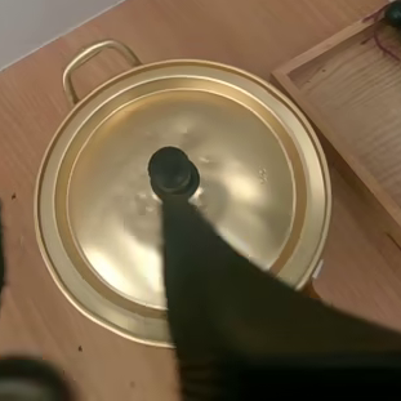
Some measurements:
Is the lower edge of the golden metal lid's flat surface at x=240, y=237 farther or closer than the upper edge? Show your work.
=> Normal (right, down, forward): x=-0.10, y=-0.31, z=-0.94
Result: closer
